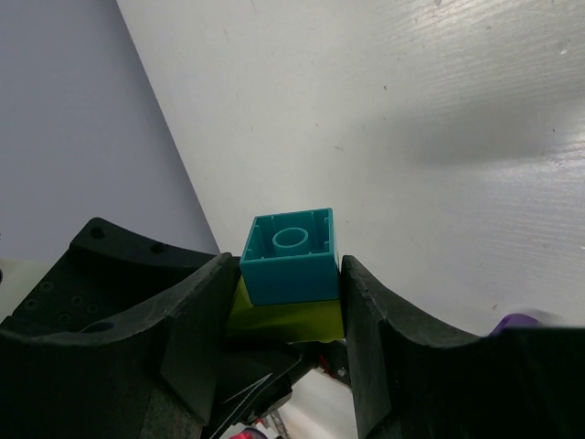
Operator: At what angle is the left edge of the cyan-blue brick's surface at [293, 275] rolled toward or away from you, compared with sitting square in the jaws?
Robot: Away from me by 4 deg.
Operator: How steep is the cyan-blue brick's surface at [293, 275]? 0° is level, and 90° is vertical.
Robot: 46 deg.
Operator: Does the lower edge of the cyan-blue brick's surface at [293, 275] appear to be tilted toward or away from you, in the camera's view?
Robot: Away from me.
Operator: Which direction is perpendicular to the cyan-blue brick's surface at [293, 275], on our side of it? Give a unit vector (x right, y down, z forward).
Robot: x=-0.09, y=0.47, z=-0.88
